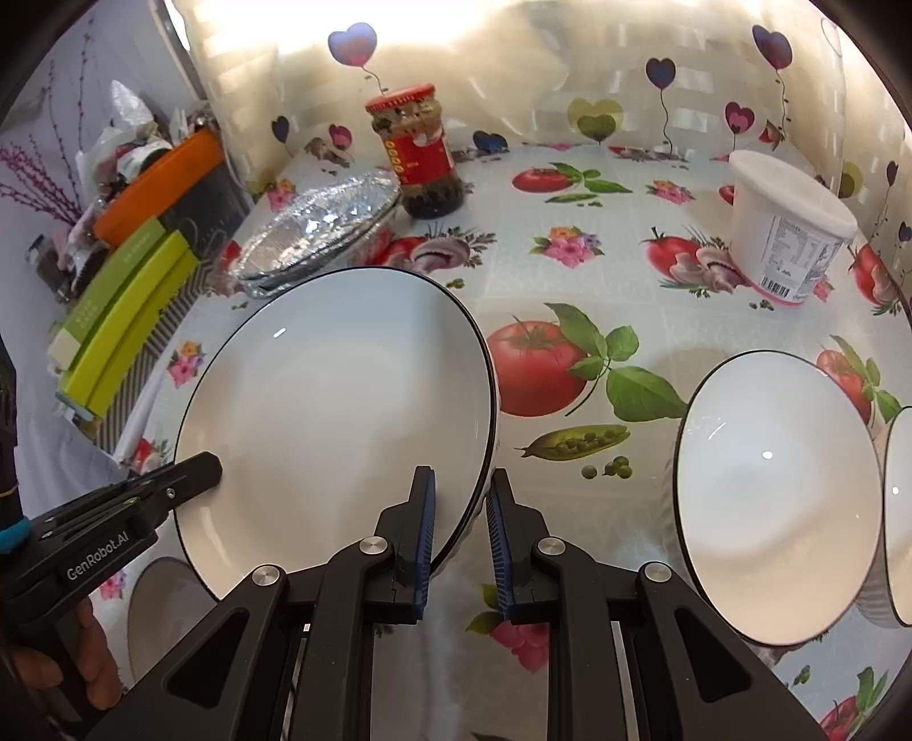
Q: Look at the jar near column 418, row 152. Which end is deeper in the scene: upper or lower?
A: Lower.
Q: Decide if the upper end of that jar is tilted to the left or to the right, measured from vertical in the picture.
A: Left.
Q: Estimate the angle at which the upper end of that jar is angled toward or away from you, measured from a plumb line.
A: Away by 1°.
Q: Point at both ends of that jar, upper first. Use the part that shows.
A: column 395, row 88 and column 440, row 217
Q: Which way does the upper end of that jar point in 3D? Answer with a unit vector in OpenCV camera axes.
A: [-0.24, -0.57, -0.78]
